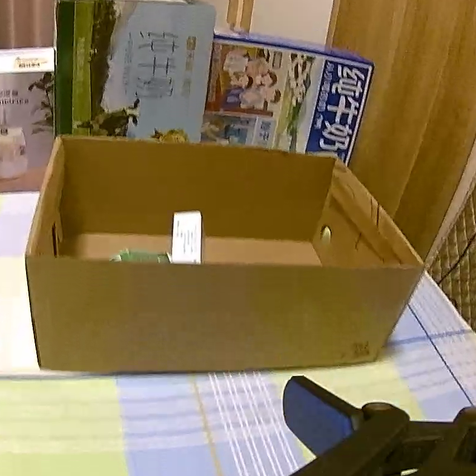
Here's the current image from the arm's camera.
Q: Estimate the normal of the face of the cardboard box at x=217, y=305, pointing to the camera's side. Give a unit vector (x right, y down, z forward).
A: (0.22, 0.59, -0.77)
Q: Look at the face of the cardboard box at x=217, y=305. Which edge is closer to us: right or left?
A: Left
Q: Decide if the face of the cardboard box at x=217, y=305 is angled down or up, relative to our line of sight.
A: Down
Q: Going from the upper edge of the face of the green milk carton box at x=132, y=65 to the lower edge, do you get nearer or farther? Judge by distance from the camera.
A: Farther
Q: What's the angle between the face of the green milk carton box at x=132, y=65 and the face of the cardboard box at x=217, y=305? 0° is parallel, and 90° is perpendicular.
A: 9°
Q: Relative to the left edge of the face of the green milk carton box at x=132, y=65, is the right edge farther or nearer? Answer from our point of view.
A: Farther
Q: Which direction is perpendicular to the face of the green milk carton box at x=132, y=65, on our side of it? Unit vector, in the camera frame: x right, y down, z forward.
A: (0.36, 0.60, -0.72)
